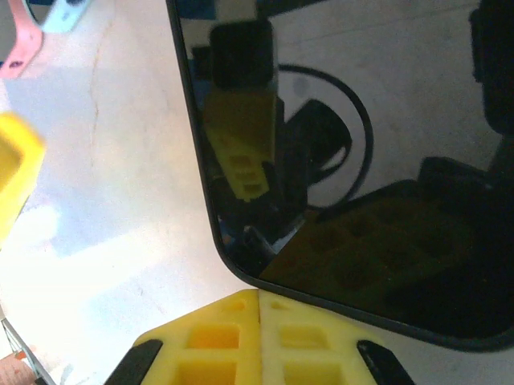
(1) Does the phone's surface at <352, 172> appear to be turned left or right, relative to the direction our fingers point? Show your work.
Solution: Normal (right, down, forward): [-0.61, 0.26, -0.75]
Fingers: [0.01, -0.45, 0.89]
Result: Left.
